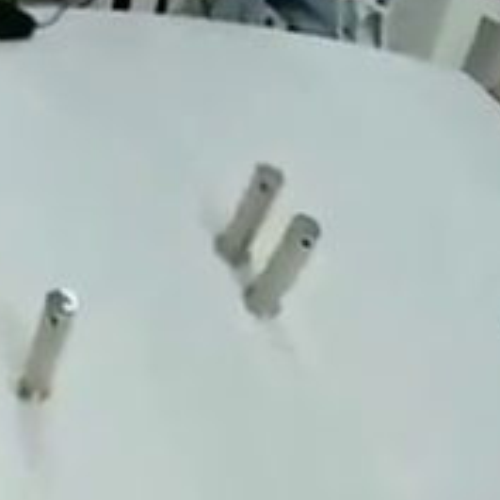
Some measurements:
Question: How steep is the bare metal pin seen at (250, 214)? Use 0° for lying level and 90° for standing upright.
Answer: 88°

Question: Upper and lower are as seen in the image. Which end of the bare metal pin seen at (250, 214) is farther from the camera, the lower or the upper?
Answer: lower

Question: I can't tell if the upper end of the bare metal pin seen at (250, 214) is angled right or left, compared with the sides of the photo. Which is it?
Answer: right

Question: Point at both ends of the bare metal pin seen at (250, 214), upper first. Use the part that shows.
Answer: (273, 167) and (225, 261)

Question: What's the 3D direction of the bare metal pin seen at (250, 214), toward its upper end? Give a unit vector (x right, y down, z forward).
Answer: (0.43, -0.69, -0.58)

